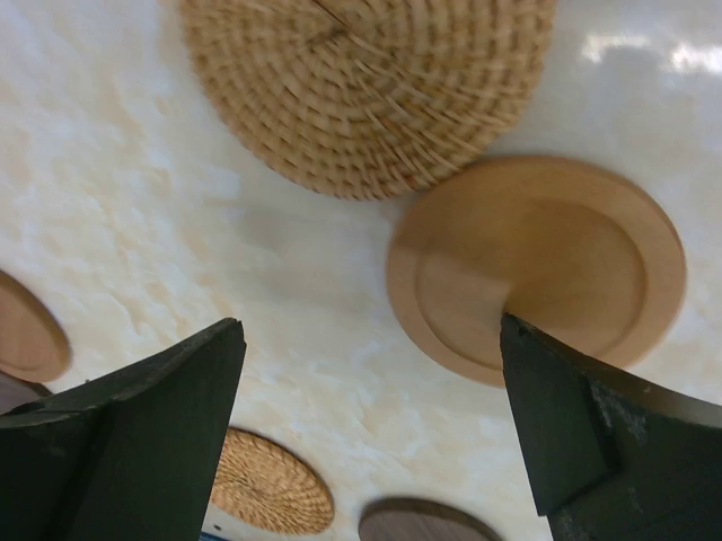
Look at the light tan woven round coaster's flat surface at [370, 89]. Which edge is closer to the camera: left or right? The right edge
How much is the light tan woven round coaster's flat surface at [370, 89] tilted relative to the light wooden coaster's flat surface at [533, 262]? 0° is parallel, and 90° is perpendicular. 3 degrees
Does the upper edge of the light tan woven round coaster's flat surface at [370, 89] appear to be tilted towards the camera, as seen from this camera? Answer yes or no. Yes
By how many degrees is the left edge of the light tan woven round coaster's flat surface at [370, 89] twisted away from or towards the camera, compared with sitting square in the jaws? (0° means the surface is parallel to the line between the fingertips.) Away from the camera by 16 degrees
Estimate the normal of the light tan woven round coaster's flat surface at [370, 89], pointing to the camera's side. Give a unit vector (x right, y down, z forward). [-0.31, 0.51, -0.80]
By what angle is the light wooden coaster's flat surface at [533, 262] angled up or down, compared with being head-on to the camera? Down by 32 degrees
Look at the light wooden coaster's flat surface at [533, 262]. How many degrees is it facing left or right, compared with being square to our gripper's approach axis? Left by 16 degrees
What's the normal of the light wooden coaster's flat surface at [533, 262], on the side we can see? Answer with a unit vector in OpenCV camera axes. [-0.28, 0.55, -0.79]
